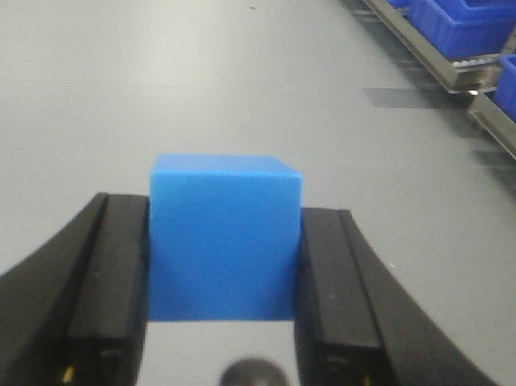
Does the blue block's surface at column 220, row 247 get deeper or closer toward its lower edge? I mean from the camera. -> deeper
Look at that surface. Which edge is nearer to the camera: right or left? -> the left edge
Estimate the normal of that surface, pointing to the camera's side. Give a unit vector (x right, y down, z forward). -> [0.19, 0.44, -0.88]
